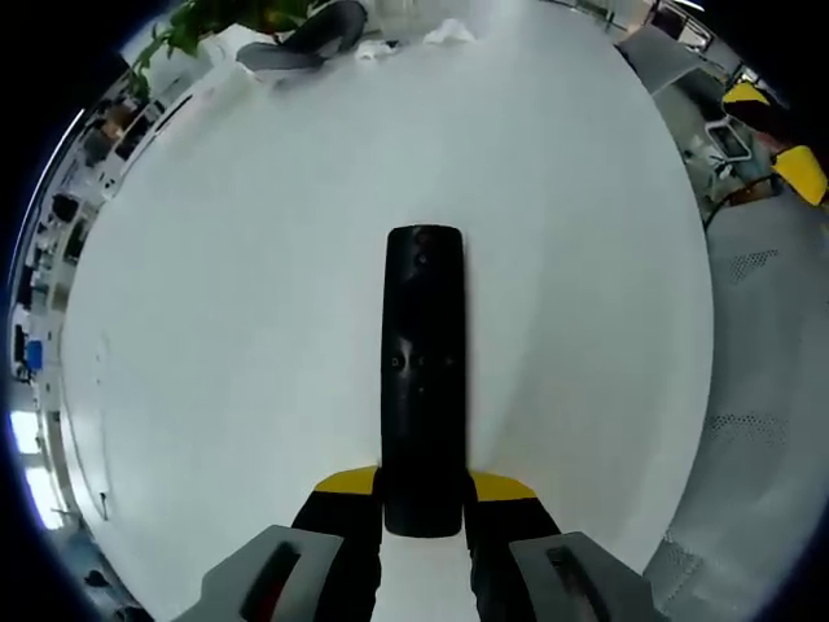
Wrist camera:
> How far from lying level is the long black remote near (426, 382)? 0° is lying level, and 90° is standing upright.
2 degrees
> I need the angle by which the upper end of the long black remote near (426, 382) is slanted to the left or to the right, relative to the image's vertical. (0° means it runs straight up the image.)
1 degree right
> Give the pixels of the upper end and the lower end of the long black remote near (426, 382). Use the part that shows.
(428, 225) and (424, 537)
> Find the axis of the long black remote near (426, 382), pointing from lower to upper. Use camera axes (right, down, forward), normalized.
x=0.02, y=-0.98, z=0.20
